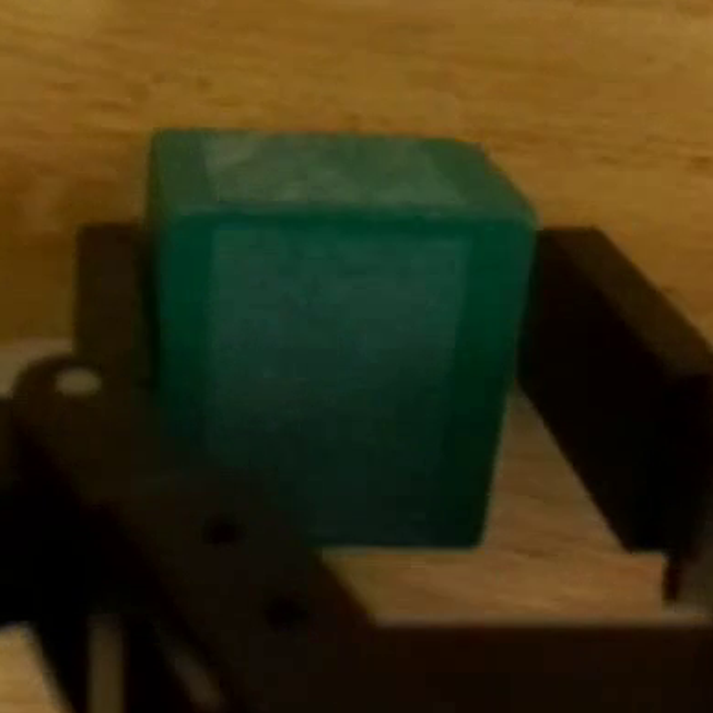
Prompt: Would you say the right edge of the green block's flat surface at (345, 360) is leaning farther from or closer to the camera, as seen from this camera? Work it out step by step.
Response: Normal (right, down, forward): [0.21, 0.40, -0.89]
Result: Farther from the camera

